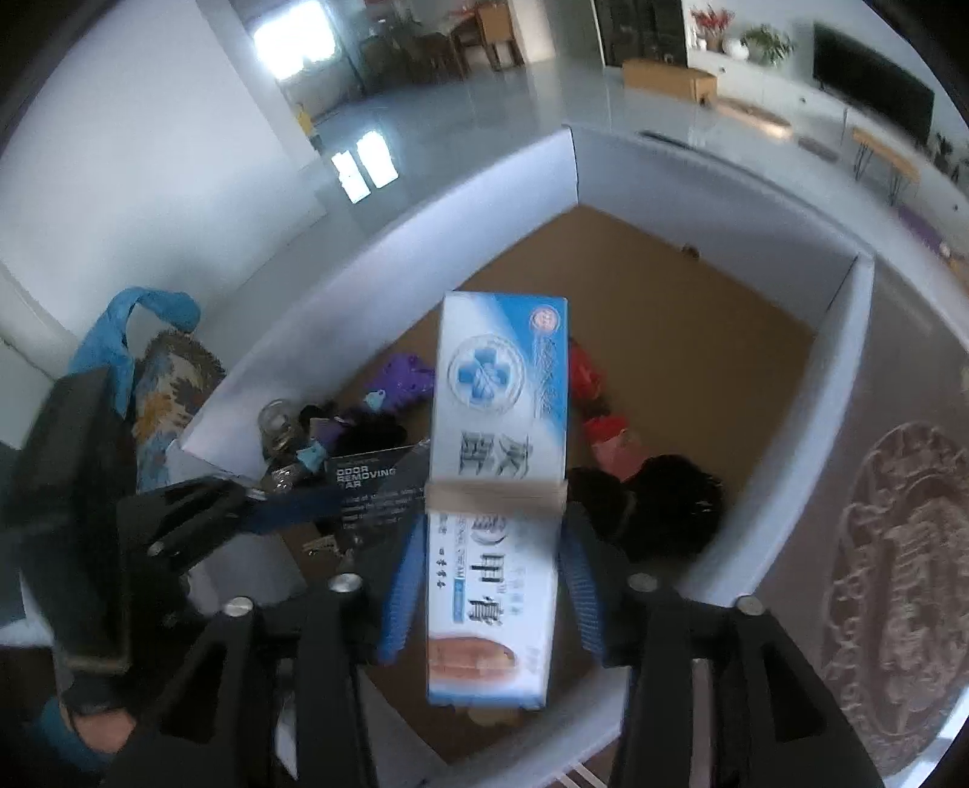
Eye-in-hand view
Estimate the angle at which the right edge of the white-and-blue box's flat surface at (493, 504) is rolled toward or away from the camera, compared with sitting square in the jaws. 0°
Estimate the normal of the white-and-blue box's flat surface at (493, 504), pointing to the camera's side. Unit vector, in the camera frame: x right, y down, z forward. (-0.01, -0.26, -0.96)
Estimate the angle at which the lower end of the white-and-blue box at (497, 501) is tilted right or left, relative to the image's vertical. left by 2°
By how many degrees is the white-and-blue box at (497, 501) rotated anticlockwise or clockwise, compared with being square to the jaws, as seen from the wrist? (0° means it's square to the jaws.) clockwise by 3°
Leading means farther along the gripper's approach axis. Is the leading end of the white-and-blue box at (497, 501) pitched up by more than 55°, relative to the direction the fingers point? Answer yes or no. yes
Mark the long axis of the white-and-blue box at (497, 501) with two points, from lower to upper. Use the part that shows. (487, 707) and (505, 293)
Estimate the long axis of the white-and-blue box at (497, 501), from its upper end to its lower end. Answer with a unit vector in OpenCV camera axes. (-0.05, 0.96, -0.26)
